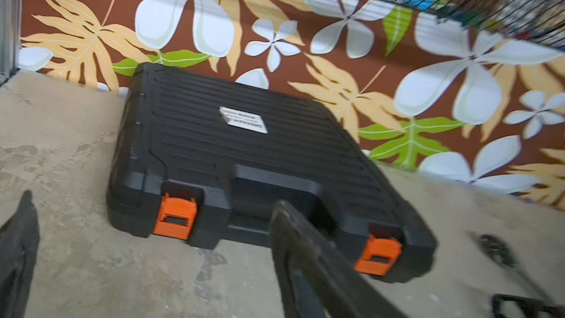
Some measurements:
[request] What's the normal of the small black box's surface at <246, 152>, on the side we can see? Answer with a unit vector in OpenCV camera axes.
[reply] [0.41, -0.74, -0.53]
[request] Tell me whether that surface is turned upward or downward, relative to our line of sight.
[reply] up
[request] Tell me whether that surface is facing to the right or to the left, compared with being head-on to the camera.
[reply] right
